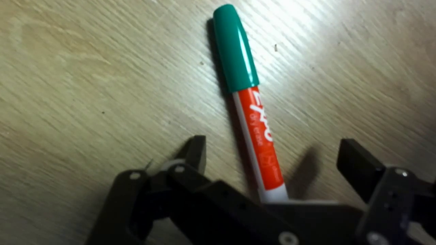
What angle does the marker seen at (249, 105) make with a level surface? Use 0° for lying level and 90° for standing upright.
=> 0°
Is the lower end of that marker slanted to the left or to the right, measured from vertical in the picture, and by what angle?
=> 15° right
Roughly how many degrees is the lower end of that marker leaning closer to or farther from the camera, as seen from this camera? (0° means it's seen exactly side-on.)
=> 2° farther
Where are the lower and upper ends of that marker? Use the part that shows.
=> (275, 202) and (223, 5)
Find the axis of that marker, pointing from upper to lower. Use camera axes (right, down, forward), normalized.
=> x=0.26, y=0.96, z=0.06
